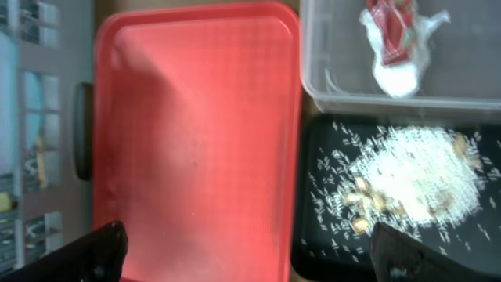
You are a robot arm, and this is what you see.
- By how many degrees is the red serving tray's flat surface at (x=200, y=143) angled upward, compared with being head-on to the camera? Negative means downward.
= -3
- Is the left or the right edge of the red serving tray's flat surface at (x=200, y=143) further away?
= the left edge
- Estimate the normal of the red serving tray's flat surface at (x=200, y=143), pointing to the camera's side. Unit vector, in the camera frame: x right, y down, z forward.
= x=-0.25, y=0.04, z=-0.97
